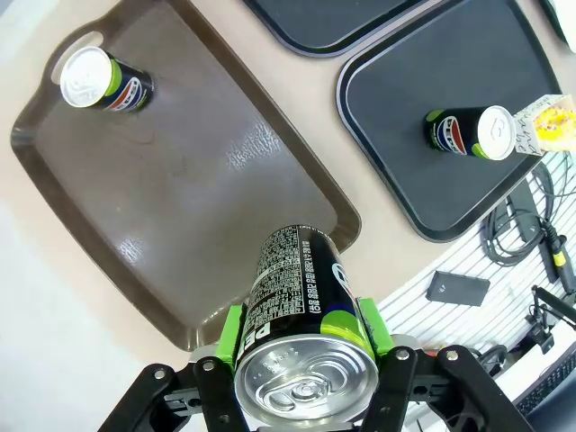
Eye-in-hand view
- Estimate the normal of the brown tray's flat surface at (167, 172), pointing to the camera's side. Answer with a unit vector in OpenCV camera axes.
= x=0.08, y=0.27, z=-0.96
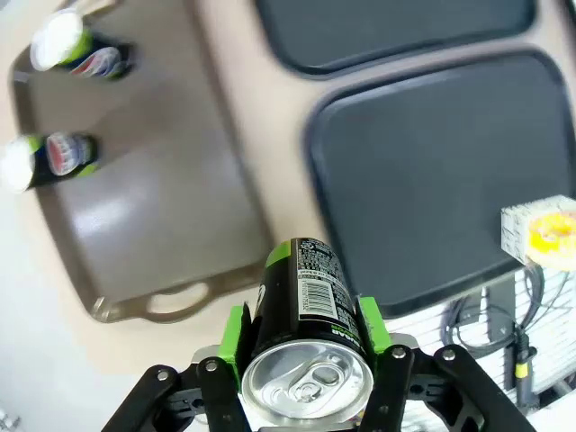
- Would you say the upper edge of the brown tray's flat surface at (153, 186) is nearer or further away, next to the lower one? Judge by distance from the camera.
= nearer
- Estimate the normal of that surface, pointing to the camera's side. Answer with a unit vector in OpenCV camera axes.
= x=-0.07, y=0.26, z=-0.96
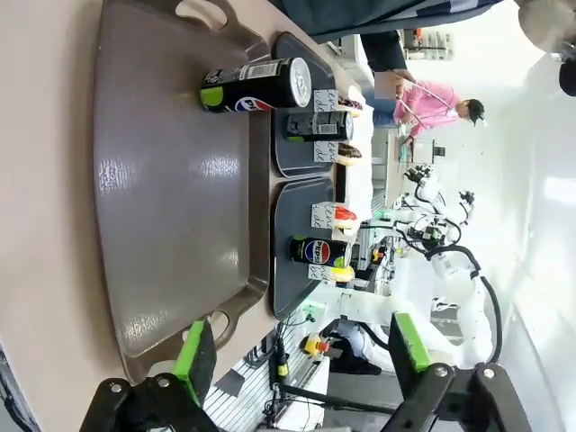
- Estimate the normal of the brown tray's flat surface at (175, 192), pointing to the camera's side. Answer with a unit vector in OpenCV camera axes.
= x=0.91, y=0.08, z=-0.41
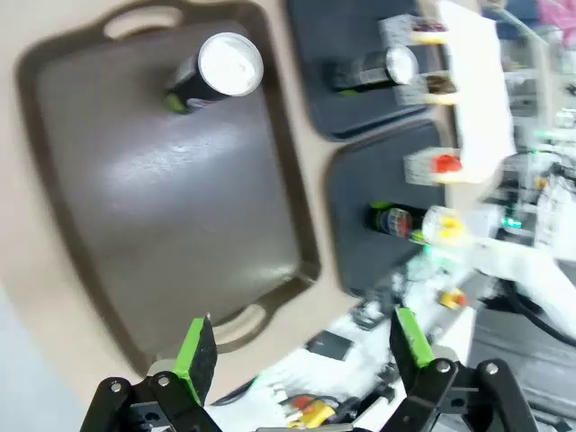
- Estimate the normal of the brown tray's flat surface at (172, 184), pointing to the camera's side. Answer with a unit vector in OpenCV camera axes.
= x=0.58, y=0.15, z=-0.80
